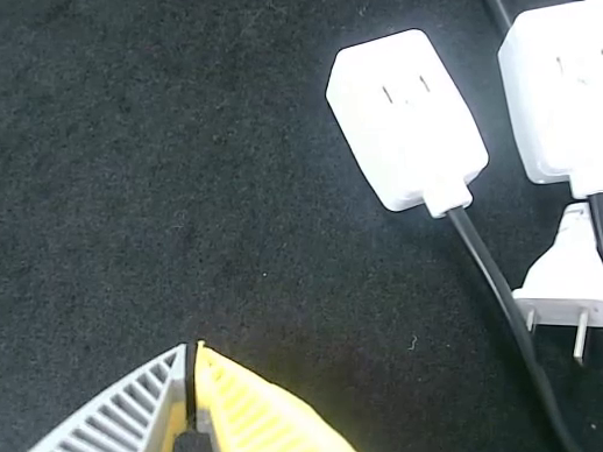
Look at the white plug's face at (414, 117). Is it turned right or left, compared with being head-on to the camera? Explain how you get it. Normal (right, down, forward): [0.16, -0.27, -0.95]
Result: Right.
